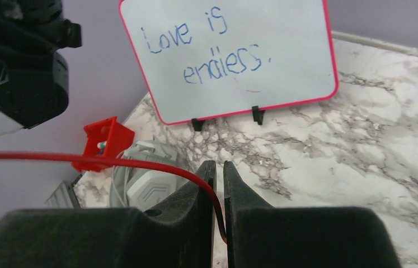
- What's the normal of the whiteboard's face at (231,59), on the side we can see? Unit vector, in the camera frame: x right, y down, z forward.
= [-0.49, 0.38, -0.79]
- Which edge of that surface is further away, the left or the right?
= The left edge.
